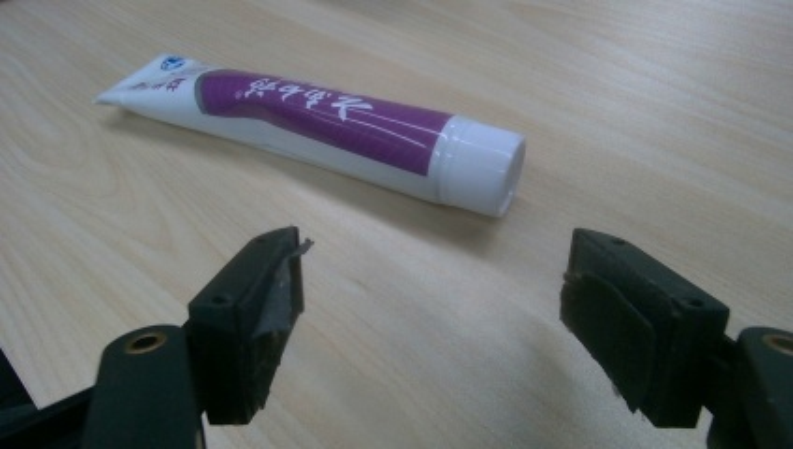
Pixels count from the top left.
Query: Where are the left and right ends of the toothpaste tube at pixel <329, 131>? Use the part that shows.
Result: <99, 68> and <517, 183>
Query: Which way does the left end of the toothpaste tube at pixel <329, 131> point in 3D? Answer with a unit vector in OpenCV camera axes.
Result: (-0.87, -0.31, 0.38)
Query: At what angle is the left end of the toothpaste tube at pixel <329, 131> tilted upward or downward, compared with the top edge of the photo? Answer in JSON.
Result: {"direction": "up", "degrees": 15}
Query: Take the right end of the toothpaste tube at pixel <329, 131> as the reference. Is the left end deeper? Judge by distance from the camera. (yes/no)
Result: yes
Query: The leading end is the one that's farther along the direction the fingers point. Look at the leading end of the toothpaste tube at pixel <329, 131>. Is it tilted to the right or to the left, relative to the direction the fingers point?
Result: left
